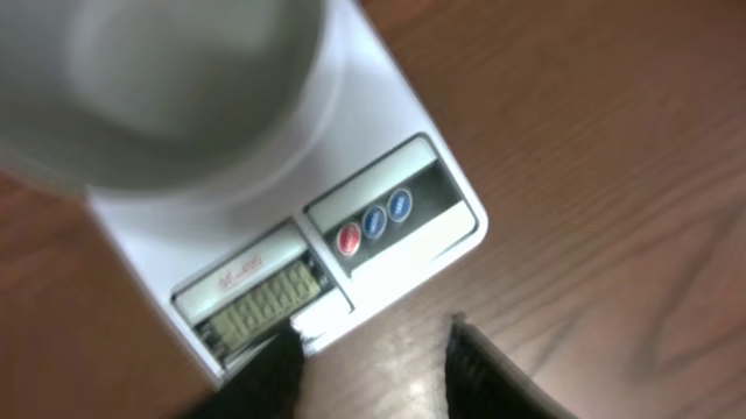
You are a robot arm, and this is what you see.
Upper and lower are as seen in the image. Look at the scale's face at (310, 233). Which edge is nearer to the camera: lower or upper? the upper edge
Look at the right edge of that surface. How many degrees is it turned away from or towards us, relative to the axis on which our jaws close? 6 degrees away from us
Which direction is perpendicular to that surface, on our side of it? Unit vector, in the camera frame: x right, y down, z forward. (0.10, 0.09, -0.99)
